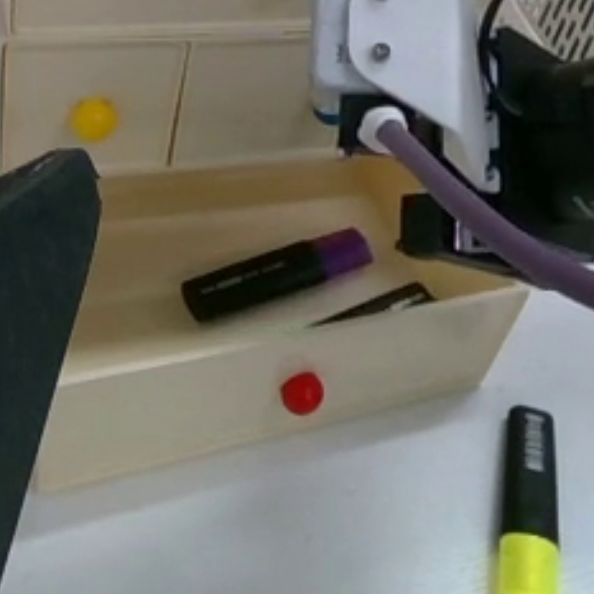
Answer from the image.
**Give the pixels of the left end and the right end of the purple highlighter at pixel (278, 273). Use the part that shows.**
(185, 305) and (368, 243)

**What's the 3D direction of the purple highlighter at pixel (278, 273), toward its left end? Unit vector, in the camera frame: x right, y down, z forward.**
x=-0.87, y=0.30, z=-0.40

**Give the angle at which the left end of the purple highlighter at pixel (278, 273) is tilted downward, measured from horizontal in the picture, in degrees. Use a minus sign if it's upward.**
19

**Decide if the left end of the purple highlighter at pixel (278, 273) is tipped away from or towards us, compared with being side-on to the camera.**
towards us

